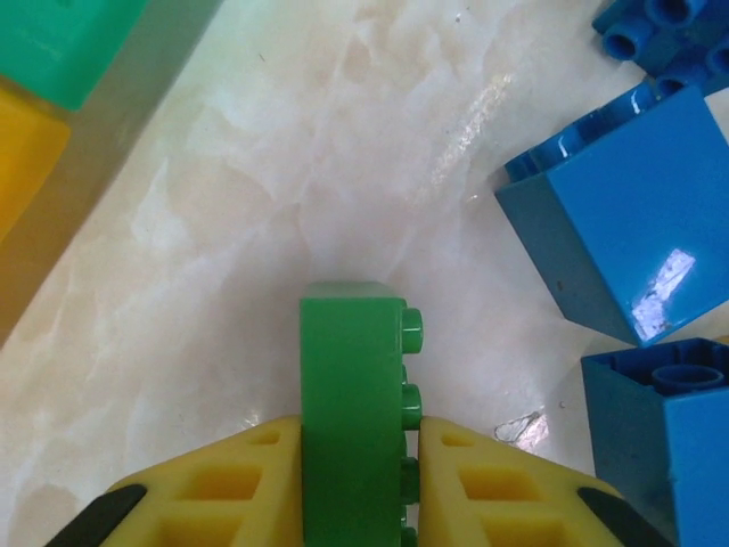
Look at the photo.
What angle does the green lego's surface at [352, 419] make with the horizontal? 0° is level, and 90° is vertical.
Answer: 3 degrees.
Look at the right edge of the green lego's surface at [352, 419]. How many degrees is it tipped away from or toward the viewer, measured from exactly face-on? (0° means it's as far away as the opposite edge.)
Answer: Toward by 2 degrees.
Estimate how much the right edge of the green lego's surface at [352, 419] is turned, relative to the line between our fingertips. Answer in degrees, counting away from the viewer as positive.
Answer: -1
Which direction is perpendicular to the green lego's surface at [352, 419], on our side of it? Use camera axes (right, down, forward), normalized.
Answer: x=-0.01, y=0.01, z=-1.00
